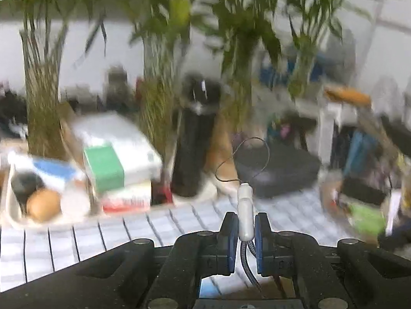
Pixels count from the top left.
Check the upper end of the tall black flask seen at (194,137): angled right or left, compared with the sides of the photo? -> Right
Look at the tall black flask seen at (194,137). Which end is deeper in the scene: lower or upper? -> Lower
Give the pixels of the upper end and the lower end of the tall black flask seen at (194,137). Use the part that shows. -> (206,77) and (184,196)
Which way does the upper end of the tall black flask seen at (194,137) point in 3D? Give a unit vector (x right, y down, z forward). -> (0.17, -0.88, -0.44)
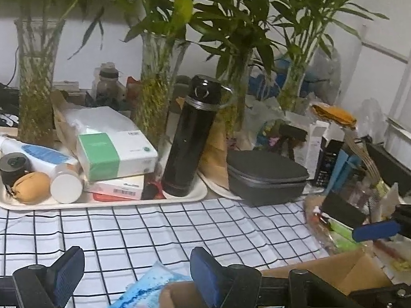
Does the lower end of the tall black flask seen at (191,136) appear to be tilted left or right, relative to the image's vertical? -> Left
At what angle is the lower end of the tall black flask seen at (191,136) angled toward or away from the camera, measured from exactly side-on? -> Away by 21 degrees
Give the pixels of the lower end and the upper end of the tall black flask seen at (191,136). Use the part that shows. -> (170,194) and (211,77)
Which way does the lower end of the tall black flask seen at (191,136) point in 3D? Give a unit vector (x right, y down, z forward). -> (-0.34, 0.86, 0.38)
